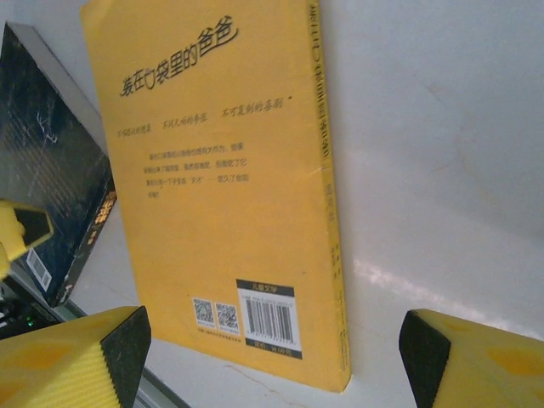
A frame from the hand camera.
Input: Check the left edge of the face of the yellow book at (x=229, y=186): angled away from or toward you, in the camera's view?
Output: away
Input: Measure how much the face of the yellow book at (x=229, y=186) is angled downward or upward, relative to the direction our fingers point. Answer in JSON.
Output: {"direction": "up", "degrees": 11}
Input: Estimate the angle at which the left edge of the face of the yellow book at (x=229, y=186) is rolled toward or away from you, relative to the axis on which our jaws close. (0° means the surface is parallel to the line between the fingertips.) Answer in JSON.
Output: {"direction": "away", "degrees": 31}
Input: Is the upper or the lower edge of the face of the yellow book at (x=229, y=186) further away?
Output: lower
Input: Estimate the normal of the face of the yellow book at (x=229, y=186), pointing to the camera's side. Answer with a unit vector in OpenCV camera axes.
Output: (-0.51, 0.23, -0.83)
